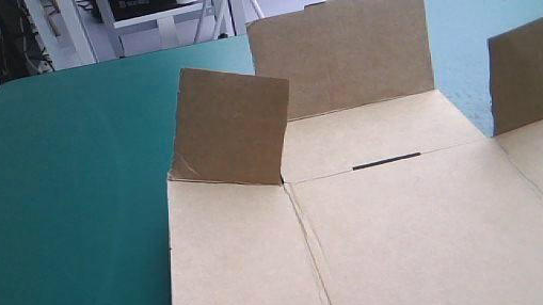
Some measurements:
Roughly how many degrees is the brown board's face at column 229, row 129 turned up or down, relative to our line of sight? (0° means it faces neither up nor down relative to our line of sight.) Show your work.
Normal (right, down, forward): [0.15, 0.32, -0.94]
Result: Down by 16°.
